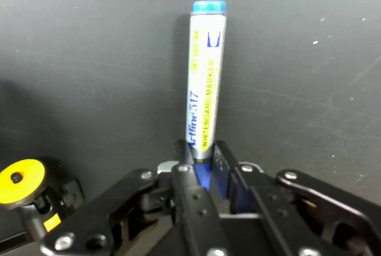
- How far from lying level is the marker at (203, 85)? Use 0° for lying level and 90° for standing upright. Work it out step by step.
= Ends: upper (208, 0); lower (198, 162)
Axis, lower to upper (right, down, forward): [0.04, -0.92, -0.38]
Up: [0.09, 0.38, -0.92]
Result: 0 degrees.
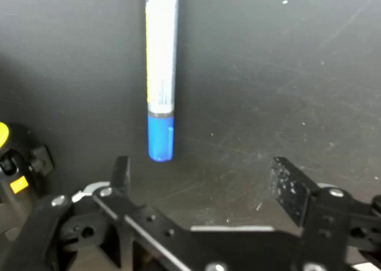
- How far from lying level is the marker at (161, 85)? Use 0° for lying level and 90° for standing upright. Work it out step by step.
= Ends: upper (161, 0); lower (161, 161)
Axis, lower to upper (right, down, forward): [0.05, -0.88, -0.48]
Up: [0.09, 0.45, -0.89]
Result: 2 degrees.
